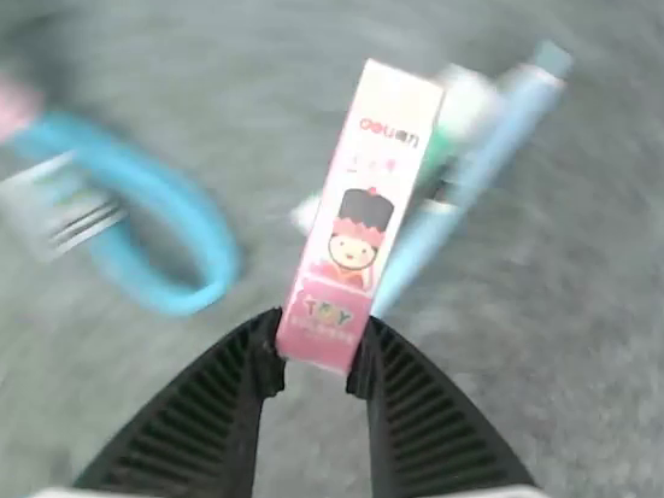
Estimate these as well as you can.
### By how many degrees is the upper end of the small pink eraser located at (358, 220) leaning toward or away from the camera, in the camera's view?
8° toward the camera

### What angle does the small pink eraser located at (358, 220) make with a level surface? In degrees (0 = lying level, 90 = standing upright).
3°

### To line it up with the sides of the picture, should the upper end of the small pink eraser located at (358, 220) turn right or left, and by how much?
turn it 18° left

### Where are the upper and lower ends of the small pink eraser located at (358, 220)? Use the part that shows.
(406, 71) and (311, 366)

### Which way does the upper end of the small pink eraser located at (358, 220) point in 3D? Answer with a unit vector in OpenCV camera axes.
[0.29, -0.94, -0.19]

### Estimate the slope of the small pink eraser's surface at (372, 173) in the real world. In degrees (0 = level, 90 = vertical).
2°

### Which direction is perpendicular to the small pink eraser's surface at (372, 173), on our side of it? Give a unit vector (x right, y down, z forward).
[0.02, 0.17, -0.99]

